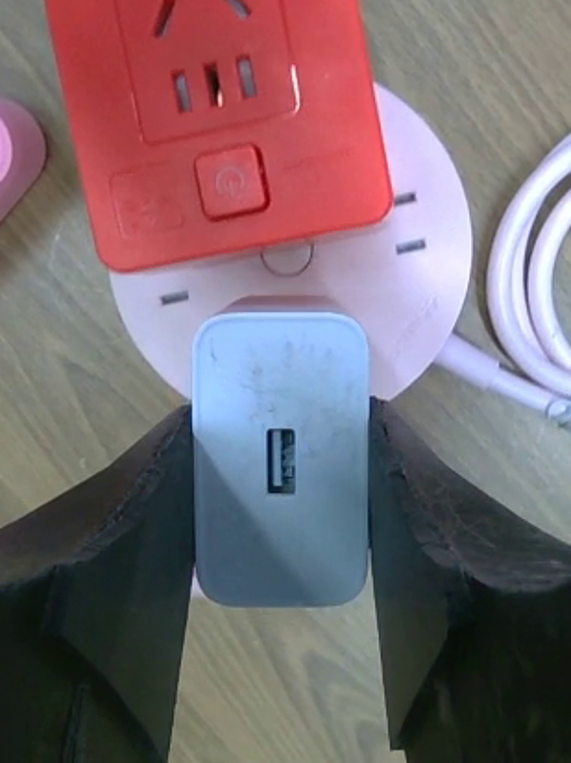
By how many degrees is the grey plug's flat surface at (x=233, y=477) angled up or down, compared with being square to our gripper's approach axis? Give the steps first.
Normal (right, down, forward): x=-0.03, y=0.16, z=-0.99
Fingers: x=0.02, y=-0.81, z=0.58
Result: up by 45 deg
